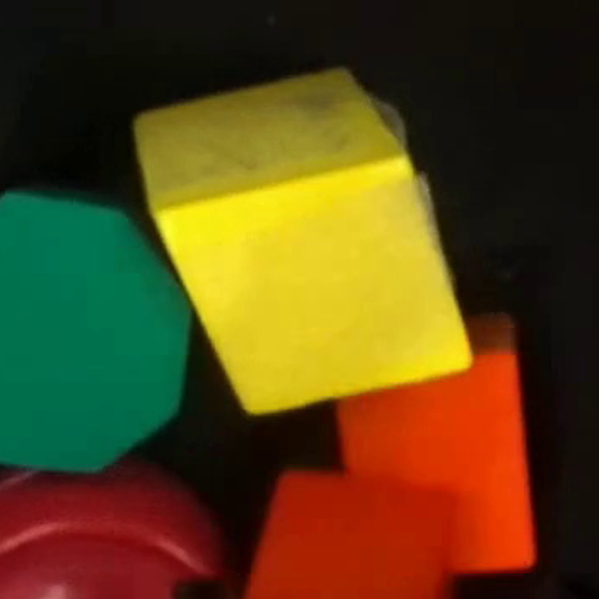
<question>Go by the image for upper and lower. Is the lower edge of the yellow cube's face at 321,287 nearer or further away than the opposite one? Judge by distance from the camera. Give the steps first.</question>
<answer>Normal (right, down, forward): (0.16, 0.40, -0.90)
Result: Further away.</answer>
